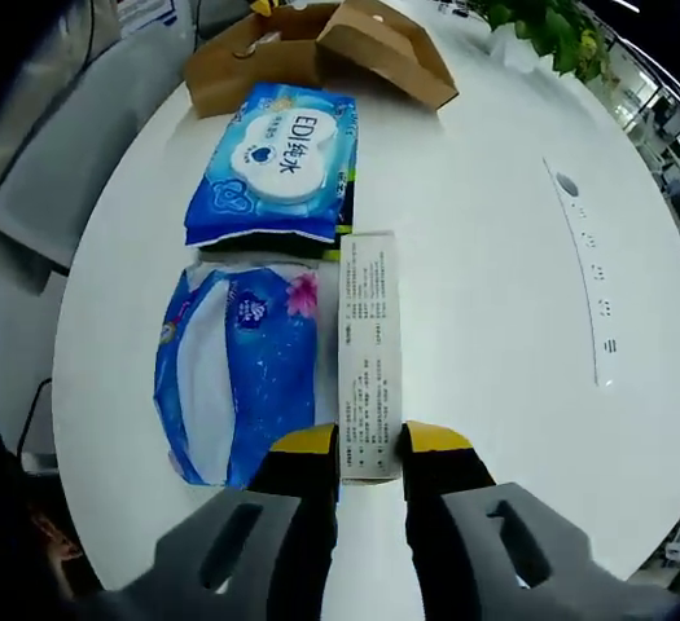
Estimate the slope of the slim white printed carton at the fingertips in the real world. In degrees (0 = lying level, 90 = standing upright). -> 2 deg
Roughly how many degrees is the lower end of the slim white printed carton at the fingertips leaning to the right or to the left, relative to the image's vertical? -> 0 deg
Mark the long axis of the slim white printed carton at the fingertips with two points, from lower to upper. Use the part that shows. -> 369,484 and 369,231
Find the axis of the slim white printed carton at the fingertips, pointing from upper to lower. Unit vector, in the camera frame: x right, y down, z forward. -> [-0.02, 0.97, -0.23]
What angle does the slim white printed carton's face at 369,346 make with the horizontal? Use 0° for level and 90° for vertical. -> 6 deg
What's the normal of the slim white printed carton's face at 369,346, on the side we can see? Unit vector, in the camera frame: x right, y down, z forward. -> [-0.10, -0.23, -0.97]
